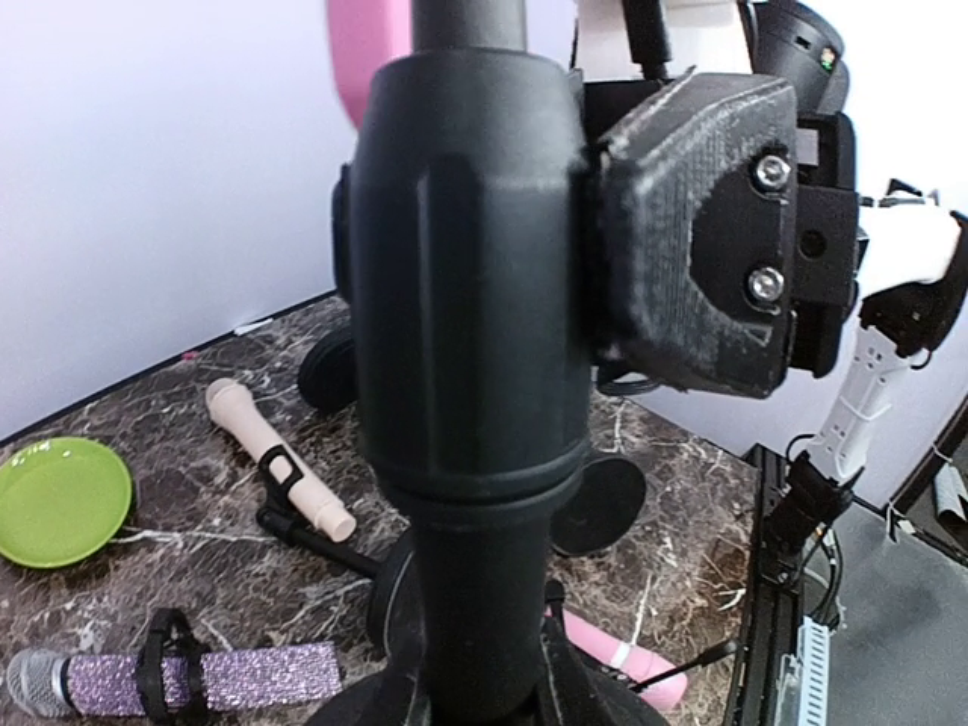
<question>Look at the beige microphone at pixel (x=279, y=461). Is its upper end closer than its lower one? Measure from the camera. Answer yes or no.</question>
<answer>no</answer>
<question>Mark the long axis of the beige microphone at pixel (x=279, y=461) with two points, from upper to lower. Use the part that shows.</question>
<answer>(x=212, y=383) and (x=349, y=535)</answer>
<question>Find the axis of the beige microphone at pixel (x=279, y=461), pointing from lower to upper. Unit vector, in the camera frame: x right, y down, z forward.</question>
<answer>(-0.74, -0.45, 0.50)</answer>
